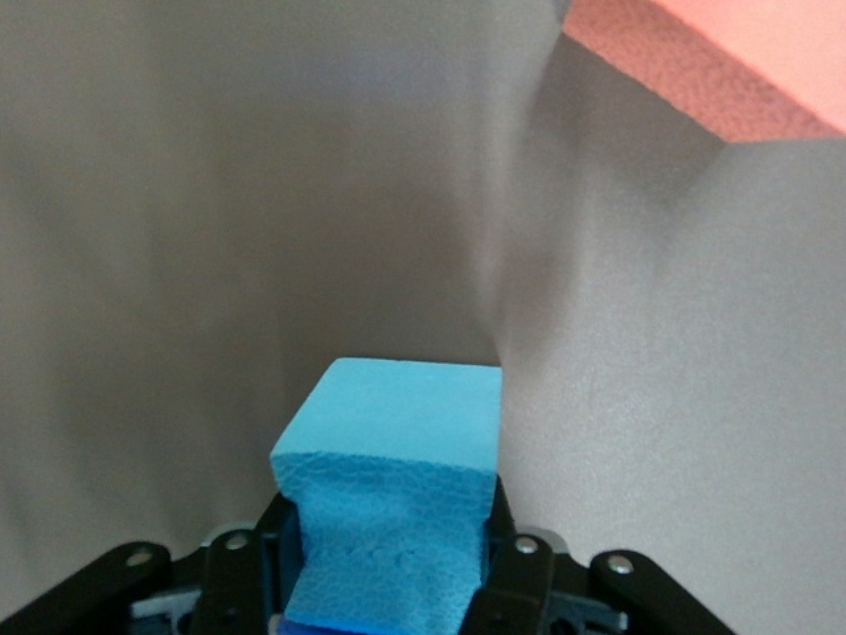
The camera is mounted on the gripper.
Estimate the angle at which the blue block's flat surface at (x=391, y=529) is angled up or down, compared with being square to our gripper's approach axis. down by 13 degrees
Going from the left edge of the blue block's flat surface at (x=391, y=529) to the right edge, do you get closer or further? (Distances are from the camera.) closer
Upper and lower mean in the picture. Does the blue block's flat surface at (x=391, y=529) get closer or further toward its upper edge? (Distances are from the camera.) closer
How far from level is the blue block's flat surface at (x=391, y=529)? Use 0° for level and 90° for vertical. 2 degrees
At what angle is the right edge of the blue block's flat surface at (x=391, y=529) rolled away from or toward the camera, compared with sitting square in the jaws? toward by 8 degrees
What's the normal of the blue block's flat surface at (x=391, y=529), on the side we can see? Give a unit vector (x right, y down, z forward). x=-0.14, y=0.30, z=-0.94
